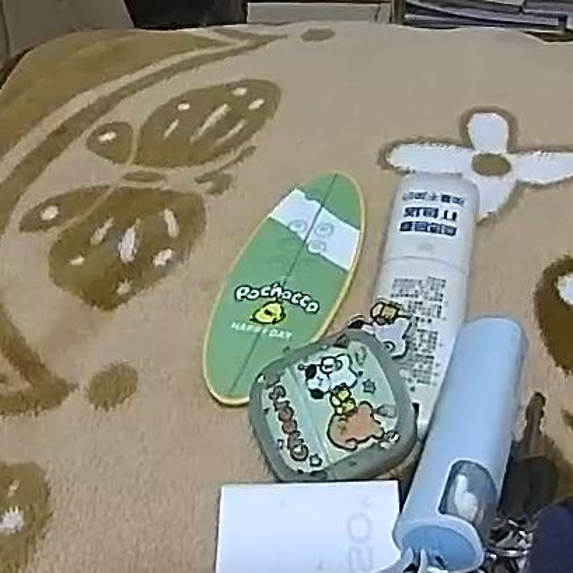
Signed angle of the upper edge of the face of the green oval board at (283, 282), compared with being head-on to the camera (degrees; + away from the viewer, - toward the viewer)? 45
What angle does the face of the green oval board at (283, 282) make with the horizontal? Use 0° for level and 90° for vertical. 3 degrees
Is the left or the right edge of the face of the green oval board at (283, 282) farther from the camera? the left edge
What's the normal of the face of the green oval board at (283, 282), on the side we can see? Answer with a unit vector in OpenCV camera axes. [-0.13, -0.70, -0.70]
